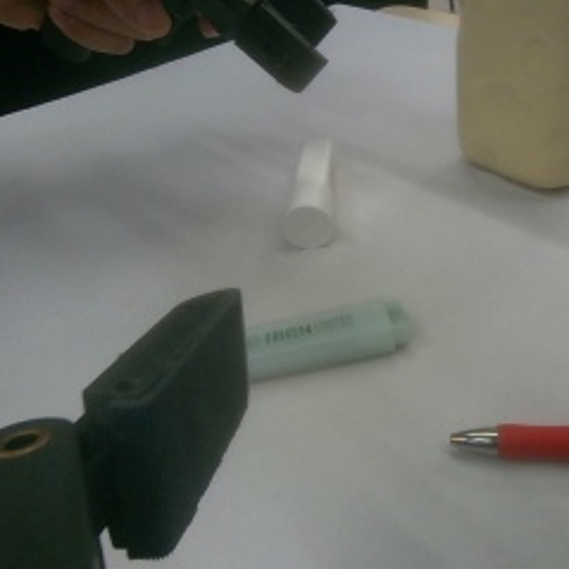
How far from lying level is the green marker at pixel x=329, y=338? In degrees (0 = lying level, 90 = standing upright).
0°
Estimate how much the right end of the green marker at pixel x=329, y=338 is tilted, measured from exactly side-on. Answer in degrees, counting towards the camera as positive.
3
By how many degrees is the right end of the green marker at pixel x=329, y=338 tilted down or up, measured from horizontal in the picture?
10° up
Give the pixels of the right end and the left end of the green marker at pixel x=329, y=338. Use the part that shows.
x=411, y=323 and x=244, y=353
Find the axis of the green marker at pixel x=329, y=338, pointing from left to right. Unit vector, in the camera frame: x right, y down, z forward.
x=0.98, y=-0.17, z=-0.11
